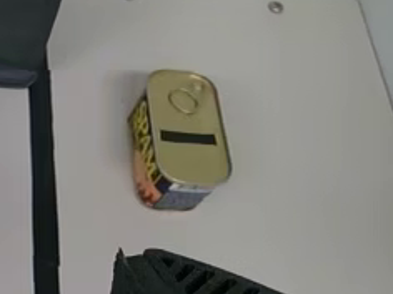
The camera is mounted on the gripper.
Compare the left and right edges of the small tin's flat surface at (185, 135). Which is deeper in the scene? Right
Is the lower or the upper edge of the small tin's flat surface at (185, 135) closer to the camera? Lower
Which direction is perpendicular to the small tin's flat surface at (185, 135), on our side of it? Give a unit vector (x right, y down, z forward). [0.36, -0.54, -0.76]
